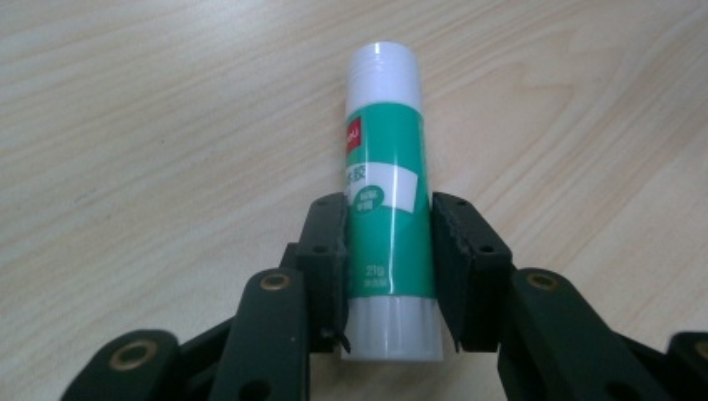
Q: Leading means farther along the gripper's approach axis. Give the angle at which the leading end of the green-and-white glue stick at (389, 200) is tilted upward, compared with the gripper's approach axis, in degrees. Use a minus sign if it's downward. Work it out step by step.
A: Ends: upper (381, 42); lower (396, 360)
Axis, lower to upper (right, down, forward): [-0.01, -0.92, 0.38]
Fingers: [0.00, -0.32, 0.95]
Result: 49
